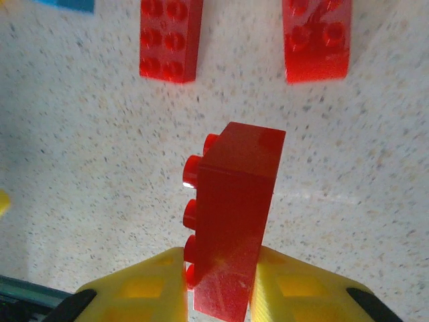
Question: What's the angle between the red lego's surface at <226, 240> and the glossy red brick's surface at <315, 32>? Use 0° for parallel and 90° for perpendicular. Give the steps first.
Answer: Normal (right, down, forward): (-0.27, 0.47, -0.84)
Other normal: (-0.33, 0.43, -0.84)
Result: 4°

